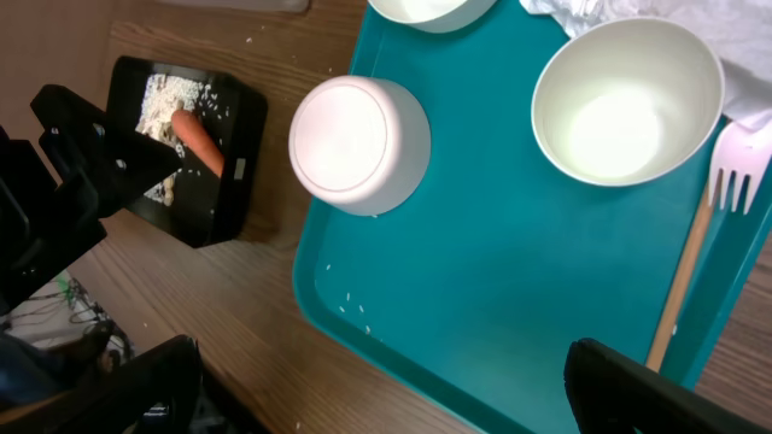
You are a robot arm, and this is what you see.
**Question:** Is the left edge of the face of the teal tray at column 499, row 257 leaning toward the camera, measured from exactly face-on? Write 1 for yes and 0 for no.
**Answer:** 0

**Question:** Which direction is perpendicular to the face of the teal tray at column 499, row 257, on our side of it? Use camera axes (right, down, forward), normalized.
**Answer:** [-0.50, -0.02, -0.86]

